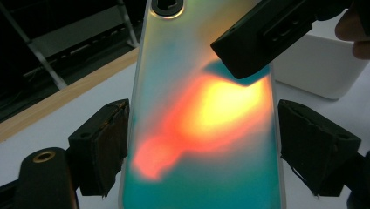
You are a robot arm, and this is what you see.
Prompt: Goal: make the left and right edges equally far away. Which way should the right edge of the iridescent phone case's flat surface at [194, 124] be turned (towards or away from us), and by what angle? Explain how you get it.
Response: Normal (right, down, forward): (0.00, -0.28, -0.96)
Result: turn it 3° towards us

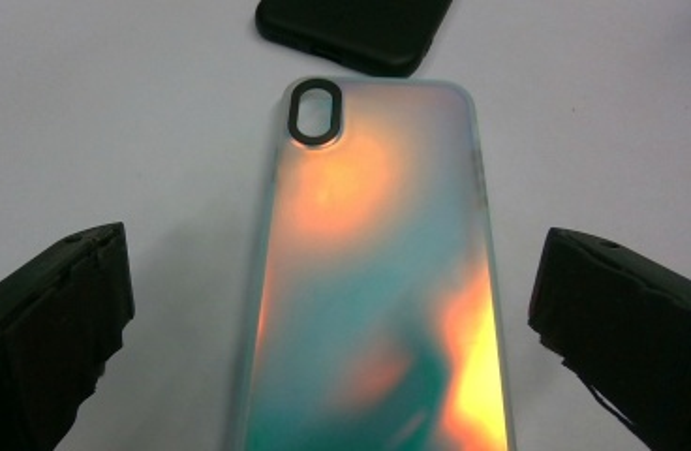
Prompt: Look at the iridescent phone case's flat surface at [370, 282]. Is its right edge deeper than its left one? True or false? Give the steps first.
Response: Normal (right, down, forward): (0.09, -0.41, -0.91)
Result: true

